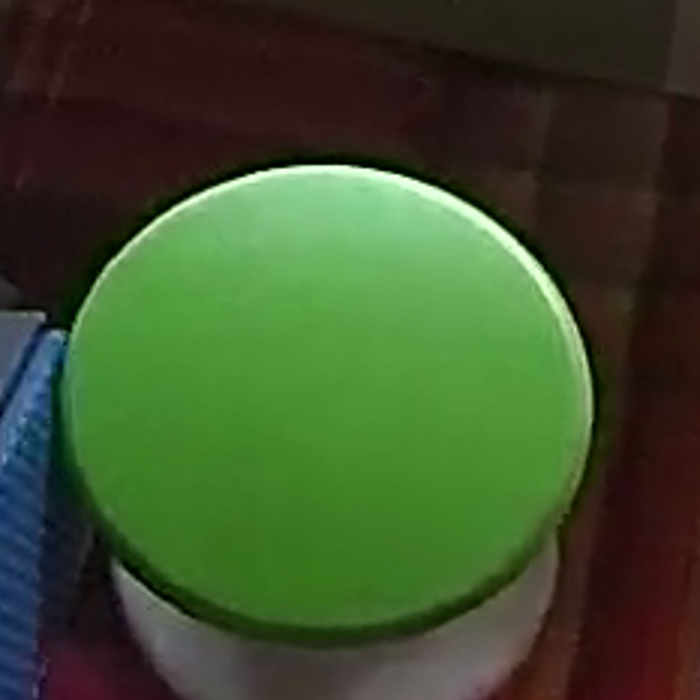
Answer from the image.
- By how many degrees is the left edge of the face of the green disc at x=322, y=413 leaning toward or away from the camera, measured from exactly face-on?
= 3 degrees away
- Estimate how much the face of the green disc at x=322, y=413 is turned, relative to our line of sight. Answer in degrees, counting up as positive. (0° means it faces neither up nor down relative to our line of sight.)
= 21
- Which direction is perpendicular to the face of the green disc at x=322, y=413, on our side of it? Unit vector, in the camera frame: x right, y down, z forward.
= x=-0.04, y=-0.39, z=-0.92
